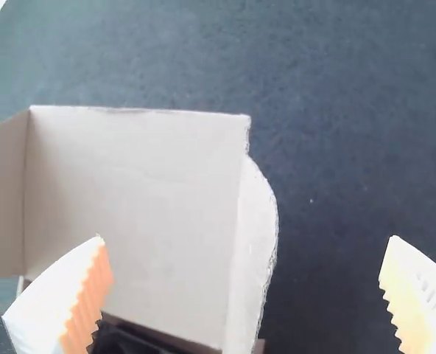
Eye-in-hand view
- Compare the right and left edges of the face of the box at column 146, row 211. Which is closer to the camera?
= The right edge
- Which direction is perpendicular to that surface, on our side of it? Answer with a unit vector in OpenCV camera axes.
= (-0.35, -0.03, -0.94)
